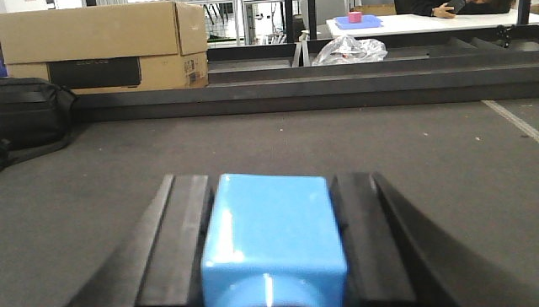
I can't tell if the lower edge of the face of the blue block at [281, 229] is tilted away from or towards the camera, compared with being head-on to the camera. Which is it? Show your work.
Normal (right, down, forward): x=0.03, y=-0.87, z=-0.49
Result: Towards the camera
